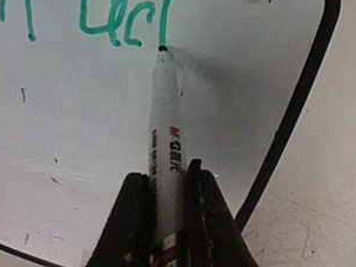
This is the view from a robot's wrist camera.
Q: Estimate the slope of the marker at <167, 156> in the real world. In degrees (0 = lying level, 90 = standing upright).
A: 28°
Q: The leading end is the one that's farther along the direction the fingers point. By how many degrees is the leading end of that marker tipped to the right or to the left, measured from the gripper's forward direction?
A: to the left by 1°
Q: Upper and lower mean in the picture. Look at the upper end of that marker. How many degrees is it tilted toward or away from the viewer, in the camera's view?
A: away from the viewer by 49°
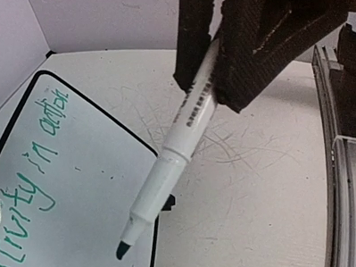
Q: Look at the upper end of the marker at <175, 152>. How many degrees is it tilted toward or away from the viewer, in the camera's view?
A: away from the viewer by 9°
